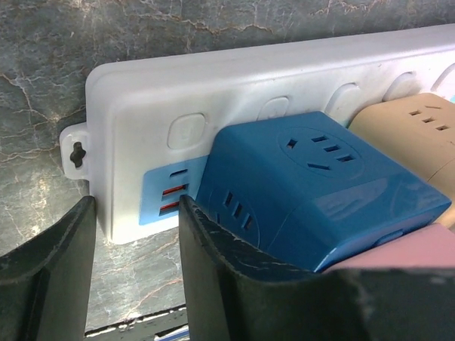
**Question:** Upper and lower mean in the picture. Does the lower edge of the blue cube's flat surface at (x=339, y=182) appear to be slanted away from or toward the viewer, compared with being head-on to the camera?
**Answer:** toward

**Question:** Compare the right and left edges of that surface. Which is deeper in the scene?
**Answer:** right

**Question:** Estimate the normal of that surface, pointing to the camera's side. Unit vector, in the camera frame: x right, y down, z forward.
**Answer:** [0.26, -0.73, -0.63]

